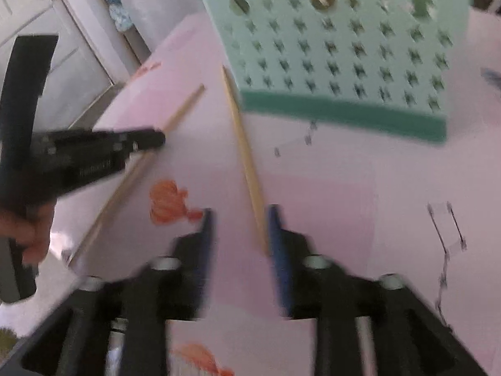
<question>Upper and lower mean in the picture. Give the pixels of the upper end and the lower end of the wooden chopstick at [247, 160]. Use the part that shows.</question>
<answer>[223, 66] and [269, 254]</answer>
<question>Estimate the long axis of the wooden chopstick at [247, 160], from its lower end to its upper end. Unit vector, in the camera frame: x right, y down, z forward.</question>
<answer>x=-0.19, y=-0.80, z=0.57</answer>
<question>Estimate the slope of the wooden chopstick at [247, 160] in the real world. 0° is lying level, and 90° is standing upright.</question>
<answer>1°</answer>
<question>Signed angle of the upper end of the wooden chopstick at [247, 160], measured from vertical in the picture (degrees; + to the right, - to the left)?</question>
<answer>-14</answer>
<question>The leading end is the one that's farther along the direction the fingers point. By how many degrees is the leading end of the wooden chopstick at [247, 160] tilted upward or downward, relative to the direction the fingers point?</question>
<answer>up by 31°</answer>
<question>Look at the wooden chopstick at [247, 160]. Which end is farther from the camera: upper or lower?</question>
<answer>upper</answer>
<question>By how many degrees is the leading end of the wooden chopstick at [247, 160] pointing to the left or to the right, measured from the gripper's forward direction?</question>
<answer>left by 11°</answer>
